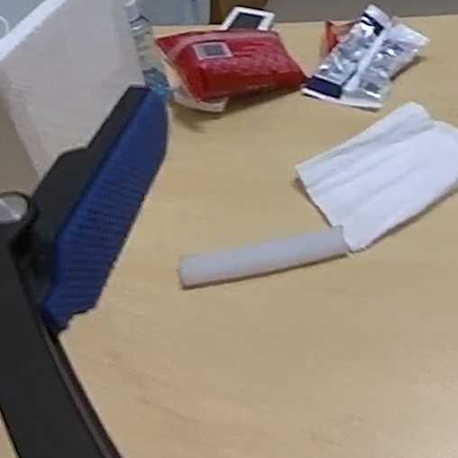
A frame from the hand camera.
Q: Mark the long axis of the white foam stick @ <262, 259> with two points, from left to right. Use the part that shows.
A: <178, 276> and <346, 239>
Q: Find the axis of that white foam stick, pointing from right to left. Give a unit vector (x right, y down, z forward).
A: (-0.97, 0.23, 0.07)
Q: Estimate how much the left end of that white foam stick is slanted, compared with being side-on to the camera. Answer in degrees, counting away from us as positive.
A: 2
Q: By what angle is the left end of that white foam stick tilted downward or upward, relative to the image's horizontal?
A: 12° down
